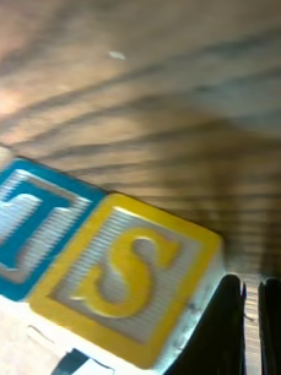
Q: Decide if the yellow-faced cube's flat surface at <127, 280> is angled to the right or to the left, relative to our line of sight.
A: left
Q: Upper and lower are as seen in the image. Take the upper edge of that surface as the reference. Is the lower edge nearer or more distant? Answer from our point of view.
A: nearer
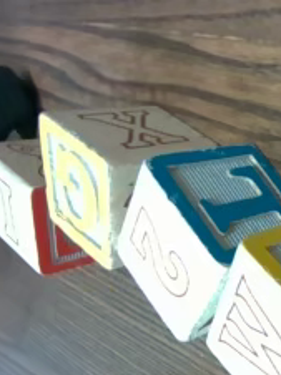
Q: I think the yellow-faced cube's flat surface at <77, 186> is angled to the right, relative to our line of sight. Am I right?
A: no
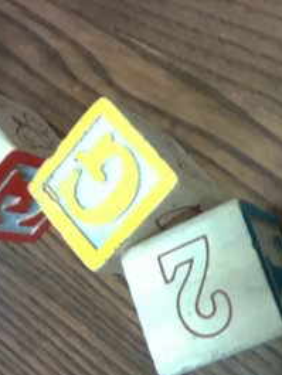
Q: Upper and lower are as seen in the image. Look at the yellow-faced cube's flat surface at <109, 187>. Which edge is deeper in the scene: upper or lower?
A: upper
